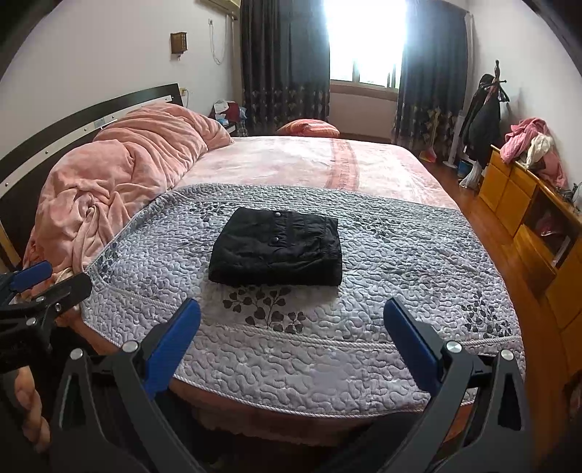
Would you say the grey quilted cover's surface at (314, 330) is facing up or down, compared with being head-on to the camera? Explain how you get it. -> Normal (right, down, forward): (-0.02, -0.74, -0.67)
Result: up
